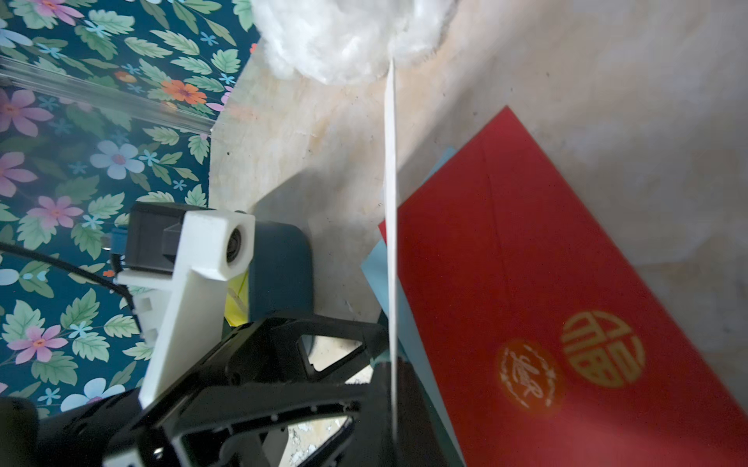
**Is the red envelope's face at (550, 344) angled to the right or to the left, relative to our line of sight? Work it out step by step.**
Normal (right, down, forward): [-0.74, -0.06, -0.67]
Result: To the left.

